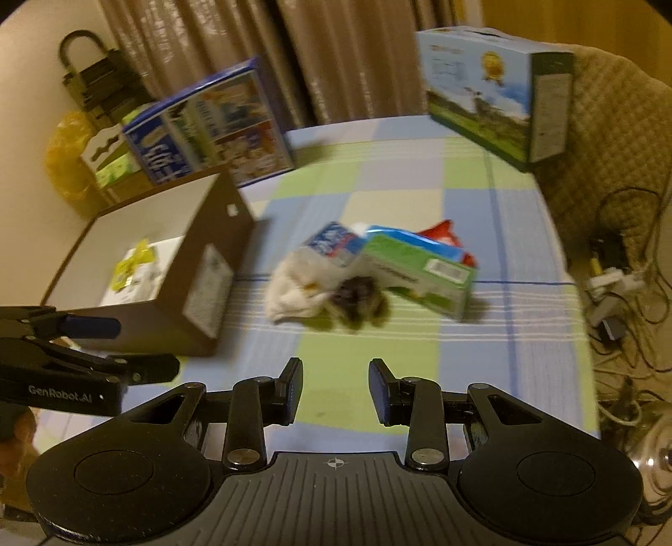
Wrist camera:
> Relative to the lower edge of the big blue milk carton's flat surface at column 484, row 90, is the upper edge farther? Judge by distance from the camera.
No
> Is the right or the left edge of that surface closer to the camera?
Right
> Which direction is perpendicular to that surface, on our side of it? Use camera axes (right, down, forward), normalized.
(-0.90, 0.43, -0.07)
